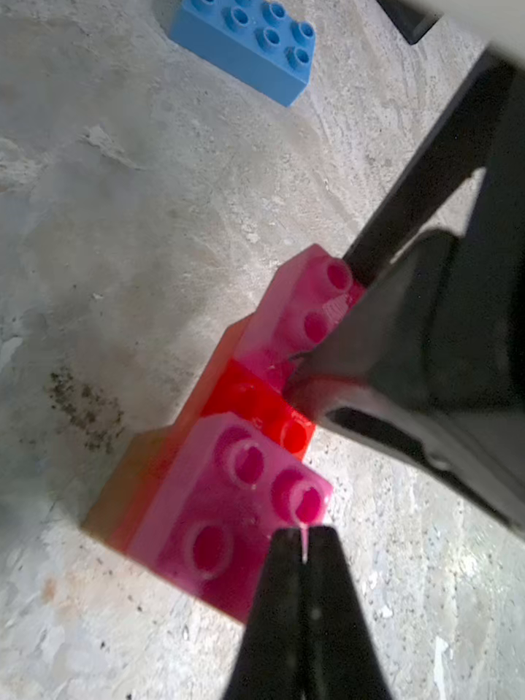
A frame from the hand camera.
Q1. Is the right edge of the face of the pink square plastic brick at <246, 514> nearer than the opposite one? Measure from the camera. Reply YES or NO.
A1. NO

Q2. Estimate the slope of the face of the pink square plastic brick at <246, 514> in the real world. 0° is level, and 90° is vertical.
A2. 6°

